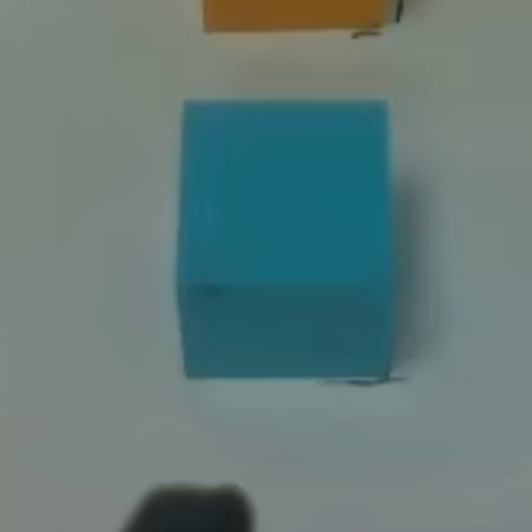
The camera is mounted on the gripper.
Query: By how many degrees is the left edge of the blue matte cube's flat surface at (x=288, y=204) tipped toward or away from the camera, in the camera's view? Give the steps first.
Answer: Normal (right, down, forward): [-0.01, -0.47, -0.88]
Result: 0°
